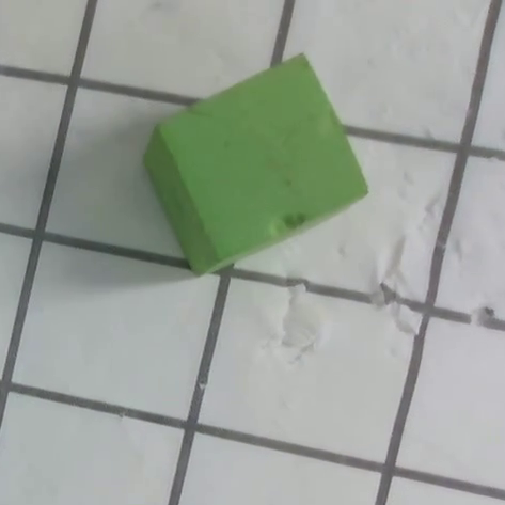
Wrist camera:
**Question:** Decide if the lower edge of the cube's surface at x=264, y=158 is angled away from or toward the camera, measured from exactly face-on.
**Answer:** Toward

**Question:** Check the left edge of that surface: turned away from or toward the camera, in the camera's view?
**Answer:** Toward

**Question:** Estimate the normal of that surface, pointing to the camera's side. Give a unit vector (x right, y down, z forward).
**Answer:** x=0.20, y=-0.15, z=-0.97

